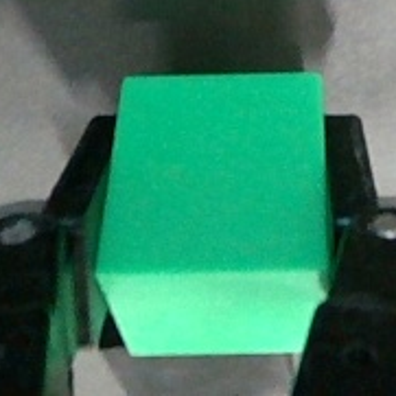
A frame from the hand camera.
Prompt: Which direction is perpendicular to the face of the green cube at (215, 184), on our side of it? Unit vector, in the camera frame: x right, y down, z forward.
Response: x=-0.06, y=-0.43, z=-0.90

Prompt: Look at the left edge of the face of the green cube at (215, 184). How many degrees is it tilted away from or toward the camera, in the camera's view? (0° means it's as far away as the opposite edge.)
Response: Away from the camera by 3 degrees.

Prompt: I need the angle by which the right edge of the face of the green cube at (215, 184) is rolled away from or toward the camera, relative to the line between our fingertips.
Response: Away from the camera by 2 degrees.

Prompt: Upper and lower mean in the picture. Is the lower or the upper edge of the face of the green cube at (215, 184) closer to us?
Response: The lower edge.

